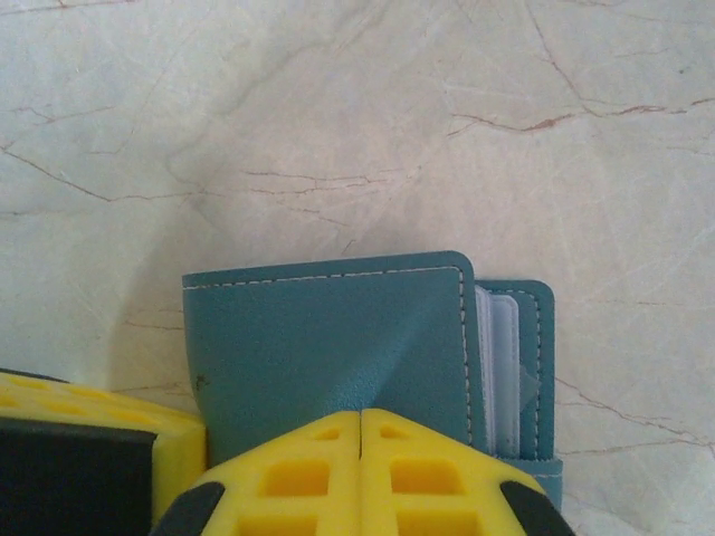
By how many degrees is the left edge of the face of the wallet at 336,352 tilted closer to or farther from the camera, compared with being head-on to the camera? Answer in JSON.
{"direction": "farther", "degrees": 6}
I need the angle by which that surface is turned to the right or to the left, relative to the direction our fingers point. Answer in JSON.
{"direction": "left", "degrees": 4}
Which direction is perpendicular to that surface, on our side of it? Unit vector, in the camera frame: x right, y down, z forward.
(-0.06, 0.02, -1.00)
